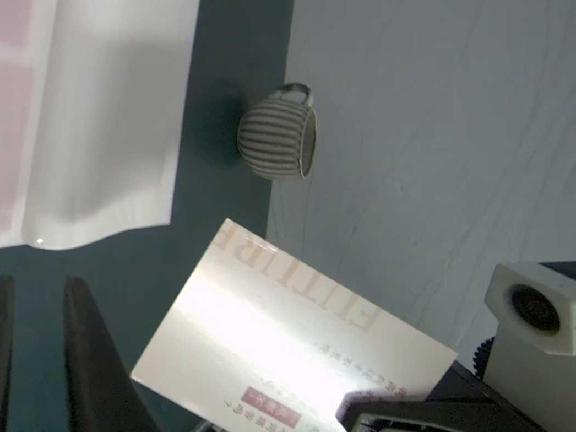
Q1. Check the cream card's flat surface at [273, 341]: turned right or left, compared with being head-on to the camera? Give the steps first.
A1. Normal (right, down, forward): x=0.48, y=0.45, z=-0.75
Result: Right

